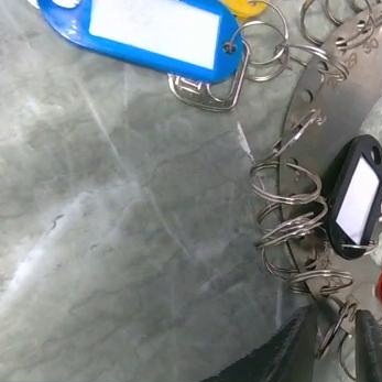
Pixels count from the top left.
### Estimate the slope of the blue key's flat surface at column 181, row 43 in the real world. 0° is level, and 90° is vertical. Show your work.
Normal (right, down, forward): (0.27, -0.03, -0.96)
Up: (0.23, -0.03, -0.97)
Result: 2 degrees.

